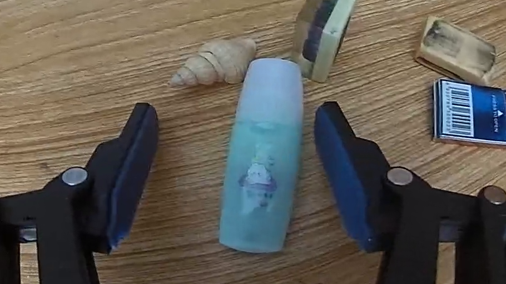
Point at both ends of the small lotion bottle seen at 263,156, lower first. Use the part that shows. 250,252 and 275,58
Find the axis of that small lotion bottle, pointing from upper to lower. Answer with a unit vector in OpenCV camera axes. [-0.13, 0.95, -0.28]
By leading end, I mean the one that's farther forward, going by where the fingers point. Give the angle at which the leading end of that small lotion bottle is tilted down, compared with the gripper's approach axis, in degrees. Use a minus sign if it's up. -39
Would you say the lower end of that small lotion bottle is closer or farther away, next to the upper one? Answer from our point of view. Closer.
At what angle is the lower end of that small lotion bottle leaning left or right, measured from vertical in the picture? Left by 7°.
